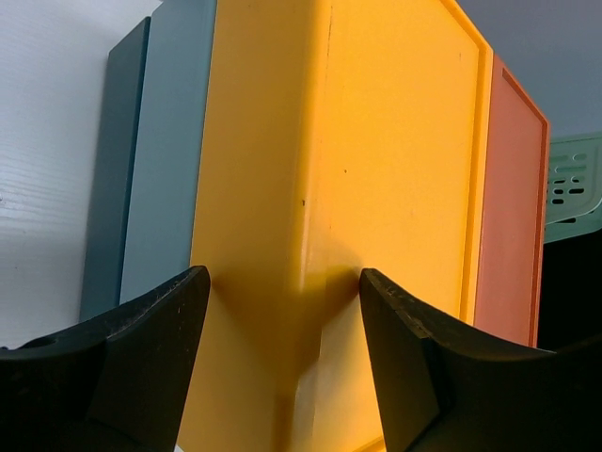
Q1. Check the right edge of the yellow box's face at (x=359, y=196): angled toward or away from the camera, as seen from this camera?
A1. away

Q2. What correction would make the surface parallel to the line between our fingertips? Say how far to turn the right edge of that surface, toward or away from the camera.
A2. turn it toward the camera by 45°

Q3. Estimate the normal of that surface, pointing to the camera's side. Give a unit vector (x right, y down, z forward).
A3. (0.72, 0.01, -0.70)

